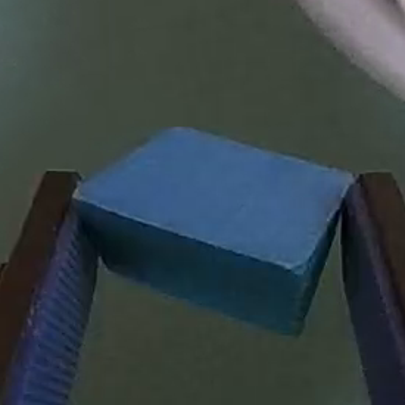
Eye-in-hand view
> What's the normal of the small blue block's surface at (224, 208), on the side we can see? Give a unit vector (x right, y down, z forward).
(0.11, -0.74, -0.66)
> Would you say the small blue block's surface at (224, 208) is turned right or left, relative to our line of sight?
Right
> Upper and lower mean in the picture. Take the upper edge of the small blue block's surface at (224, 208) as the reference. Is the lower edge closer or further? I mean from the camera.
Closer
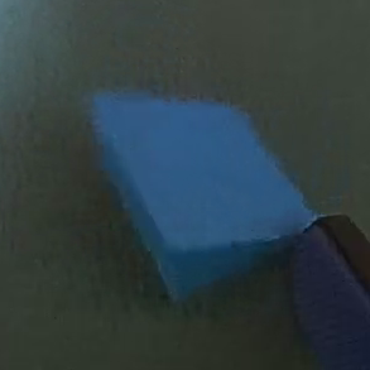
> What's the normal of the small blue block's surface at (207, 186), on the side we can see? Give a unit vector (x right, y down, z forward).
(0.32, -0.70, -0.64)
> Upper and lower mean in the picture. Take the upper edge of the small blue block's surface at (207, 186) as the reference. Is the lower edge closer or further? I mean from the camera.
Closer
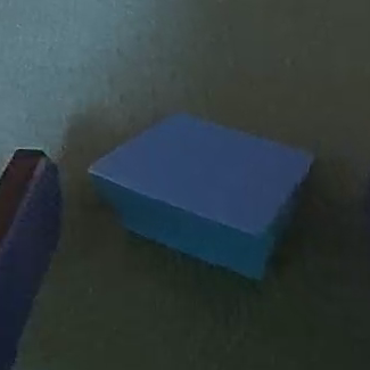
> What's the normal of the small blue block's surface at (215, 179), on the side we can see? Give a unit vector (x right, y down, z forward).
(-0.05, -0.64, -0.76)
